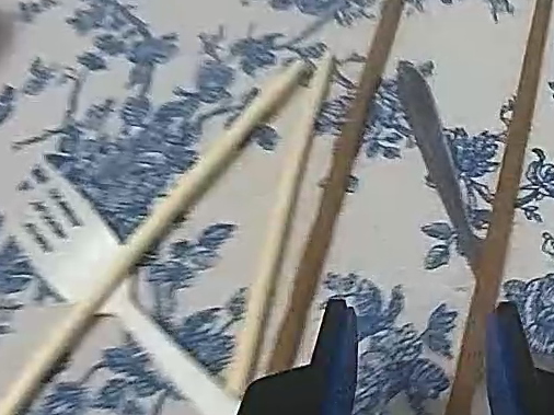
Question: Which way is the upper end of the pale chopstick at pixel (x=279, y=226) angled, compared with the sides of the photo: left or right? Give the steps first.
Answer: Ends: upper (x=327, y=54); lower (x=236, y=398)
Result: Right

